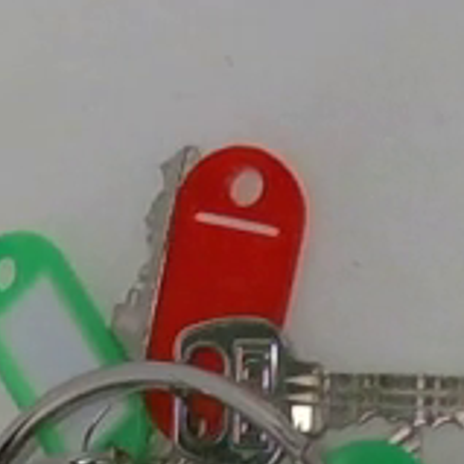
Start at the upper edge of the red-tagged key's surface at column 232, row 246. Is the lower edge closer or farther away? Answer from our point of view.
closer
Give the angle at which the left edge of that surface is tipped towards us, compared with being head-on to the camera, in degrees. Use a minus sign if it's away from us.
-16
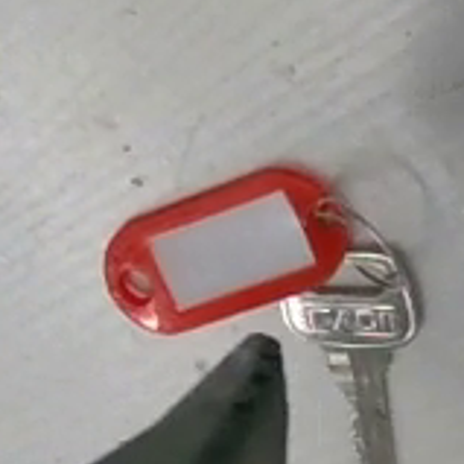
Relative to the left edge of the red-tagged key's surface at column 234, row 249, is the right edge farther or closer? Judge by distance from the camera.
closer
